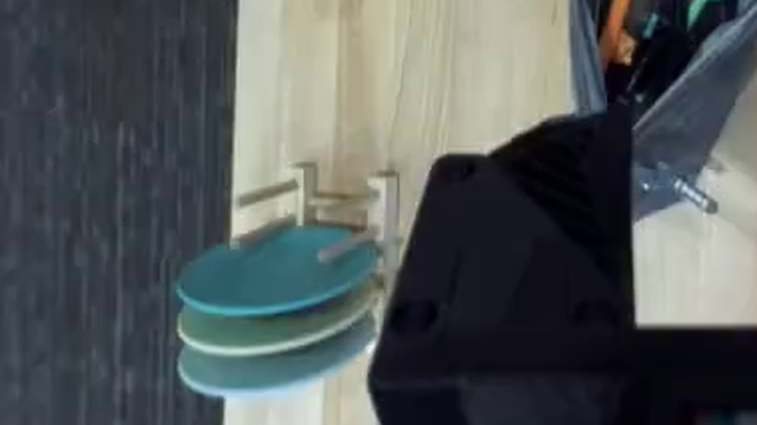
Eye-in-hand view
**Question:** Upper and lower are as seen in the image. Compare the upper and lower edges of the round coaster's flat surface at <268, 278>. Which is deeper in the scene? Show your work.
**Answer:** Normal (right, down, forward): x=-0.06, y=-0.92, z=-0.39
Result: the upper edge

